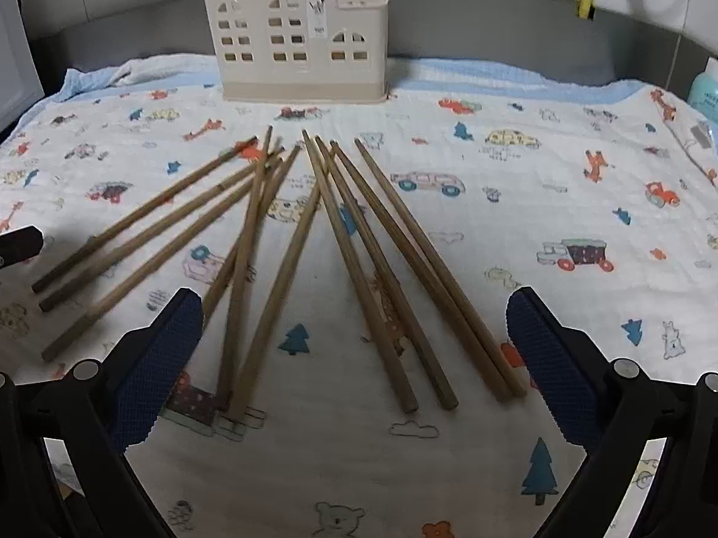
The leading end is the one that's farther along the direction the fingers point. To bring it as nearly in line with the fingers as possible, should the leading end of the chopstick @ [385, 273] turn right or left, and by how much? turn it right by 20°
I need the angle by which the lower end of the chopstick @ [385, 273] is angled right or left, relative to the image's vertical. right by 27°
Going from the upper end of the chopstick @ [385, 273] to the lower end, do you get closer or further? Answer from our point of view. closer
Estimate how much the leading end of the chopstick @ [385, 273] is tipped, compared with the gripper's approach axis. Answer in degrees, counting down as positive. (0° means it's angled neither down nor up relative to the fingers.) -25
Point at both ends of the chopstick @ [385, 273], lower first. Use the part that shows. [453, 408] and [317, 136]
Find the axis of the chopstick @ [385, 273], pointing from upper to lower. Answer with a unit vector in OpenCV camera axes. [0.33, 0.75, -0.57]
